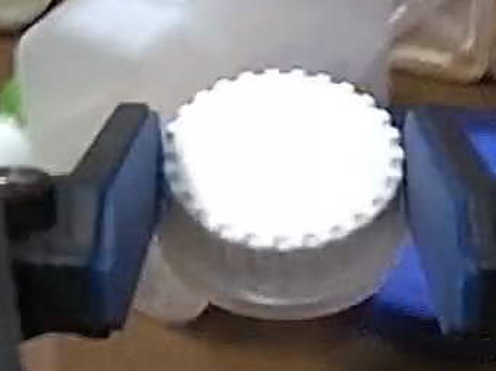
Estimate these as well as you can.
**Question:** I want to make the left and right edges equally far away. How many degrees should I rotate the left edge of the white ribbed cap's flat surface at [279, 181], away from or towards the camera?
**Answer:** Turn it towards the camera by 1 deg.

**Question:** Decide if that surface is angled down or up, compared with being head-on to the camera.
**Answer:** Up.

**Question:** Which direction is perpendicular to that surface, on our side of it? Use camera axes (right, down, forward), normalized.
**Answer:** [-0.03, -0.65, -0.76]

